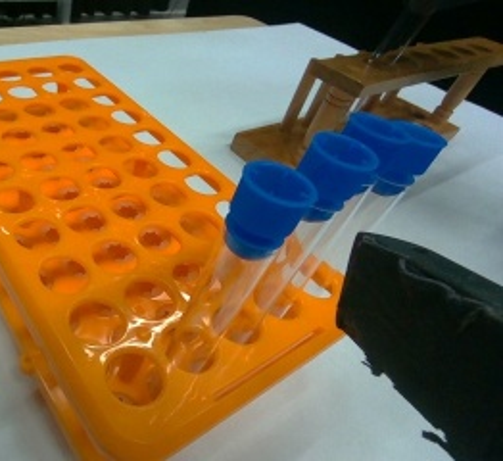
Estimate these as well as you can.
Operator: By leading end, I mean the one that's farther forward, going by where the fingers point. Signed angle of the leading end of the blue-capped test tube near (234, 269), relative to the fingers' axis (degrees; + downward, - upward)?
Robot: 58
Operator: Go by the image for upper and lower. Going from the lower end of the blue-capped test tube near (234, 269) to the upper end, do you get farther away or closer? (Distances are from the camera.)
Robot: closer
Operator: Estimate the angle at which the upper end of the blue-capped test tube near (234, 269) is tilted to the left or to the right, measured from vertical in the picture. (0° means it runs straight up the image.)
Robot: 28° to the right
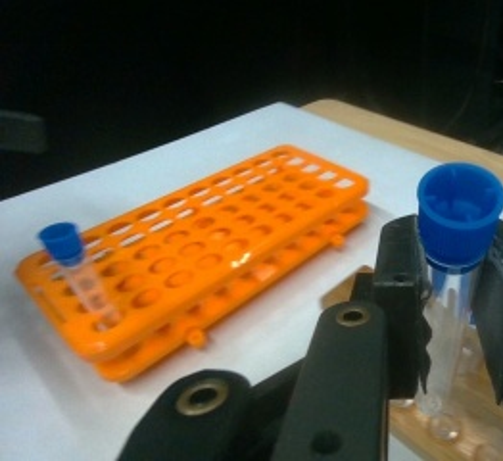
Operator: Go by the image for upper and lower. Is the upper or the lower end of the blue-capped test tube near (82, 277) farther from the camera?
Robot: the lower end
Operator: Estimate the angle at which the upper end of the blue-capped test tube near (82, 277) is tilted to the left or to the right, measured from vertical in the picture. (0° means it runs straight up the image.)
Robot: 32° to the left
